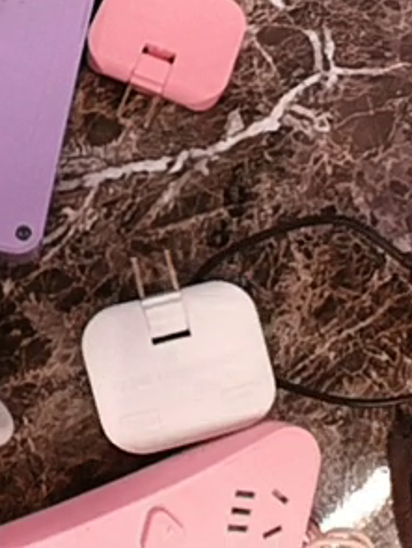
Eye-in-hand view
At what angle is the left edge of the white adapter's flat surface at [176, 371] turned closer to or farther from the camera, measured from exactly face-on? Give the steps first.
Normal (right, down, forward): [0.16, -0.17, -0.97]
Result: Closer by 7 degrees.
